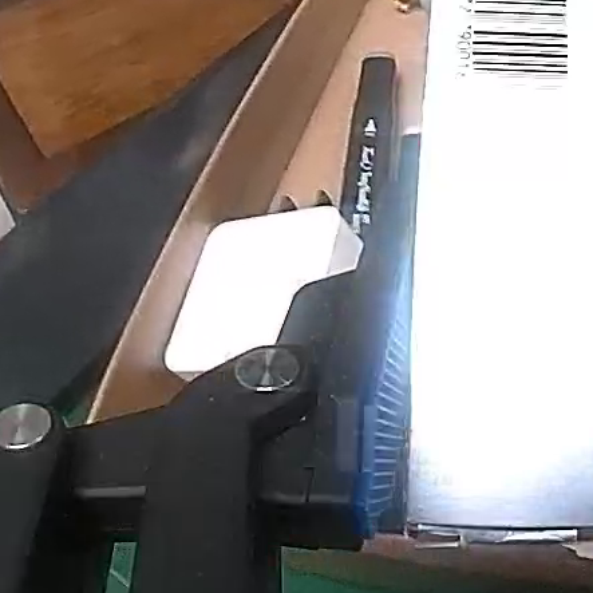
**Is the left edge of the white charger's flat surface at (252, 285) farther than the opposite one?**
Yes.

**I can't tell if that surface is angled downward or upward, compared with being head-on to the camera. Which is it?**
Upward.

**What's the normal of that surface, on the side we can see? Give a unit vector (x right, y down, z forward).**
x=-0.49, y=-0.53, z=-0.69

